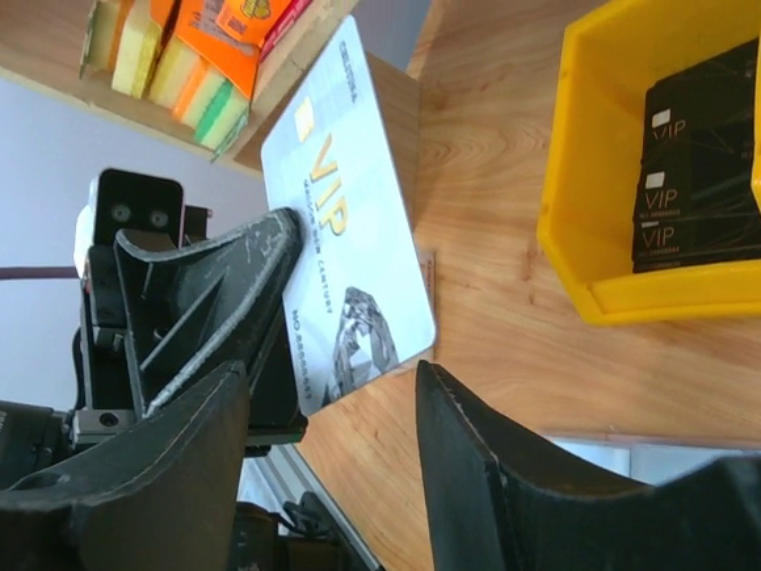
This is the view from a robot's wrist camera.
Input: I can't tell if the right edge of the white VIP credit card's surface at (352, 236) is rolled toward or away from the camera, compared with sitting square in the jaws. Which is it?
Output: Toward
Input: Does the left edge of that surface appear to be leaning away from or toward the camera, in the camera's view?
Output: Away
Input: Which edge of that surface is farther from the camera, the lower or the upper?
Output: Upper
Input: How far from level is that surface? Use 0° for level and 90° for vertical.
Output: 14 degrees
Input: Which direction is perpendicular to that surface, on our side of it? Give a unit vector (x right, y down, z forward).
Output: (-0.78, -0.07, -0.62)
